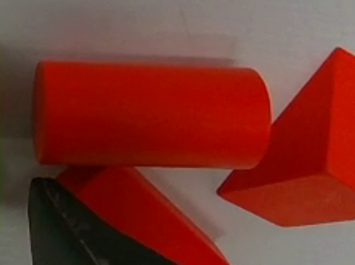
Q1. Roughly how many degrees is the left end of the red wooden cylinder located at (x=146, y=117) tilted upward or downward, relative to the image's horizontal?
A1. Up by 1 deg.

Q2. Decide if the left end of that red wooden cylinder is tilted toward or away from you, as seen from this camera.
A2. Toward.

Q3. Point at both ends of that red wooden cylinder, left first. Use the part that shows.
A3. (x=34, y=116) and (x=270, y=119)

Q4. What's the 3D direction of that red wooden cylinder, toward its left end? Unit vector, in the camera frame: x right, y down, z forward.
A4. (-0.93, -0.01, -0.36)

